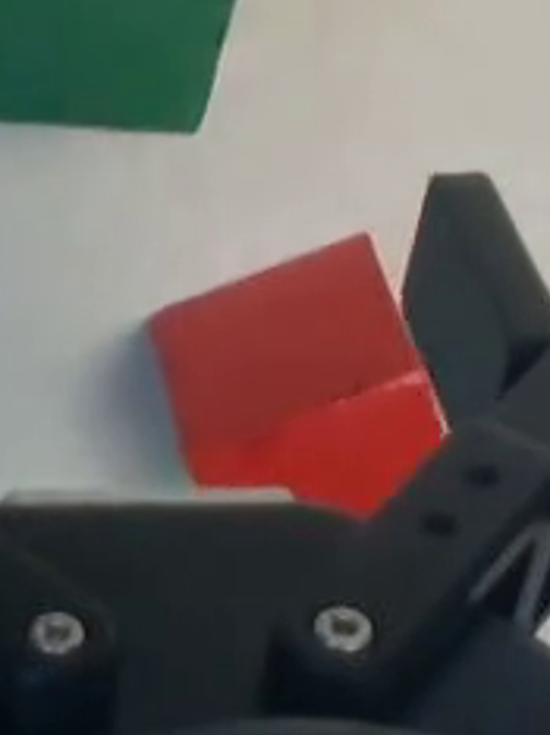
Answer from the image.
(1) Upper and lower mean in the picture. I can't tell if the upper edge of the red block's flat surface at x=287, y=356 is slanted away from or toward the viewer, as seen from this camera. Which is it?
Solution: away
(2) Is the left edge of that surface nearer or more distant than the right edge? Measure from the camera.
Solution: more distant
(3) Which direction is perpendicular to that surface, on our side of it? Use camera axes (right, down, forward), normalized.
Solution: x=-0.27, y=-0.69, z=-0.67
